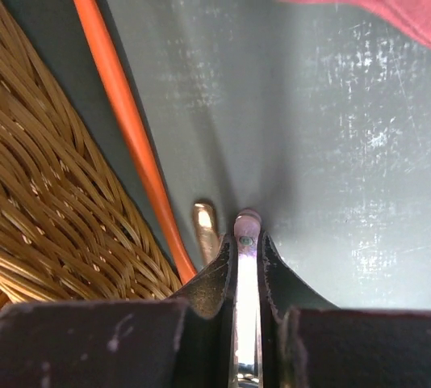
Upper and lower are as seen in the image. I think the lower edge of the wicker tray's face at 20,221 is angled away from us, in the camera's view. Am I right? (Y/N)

N

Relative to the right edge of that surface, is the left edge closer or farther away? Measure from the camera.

closer

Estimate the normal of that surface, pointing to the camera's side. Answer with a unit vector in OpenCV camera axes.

x=0.94, y=-0.18, z=-0.29

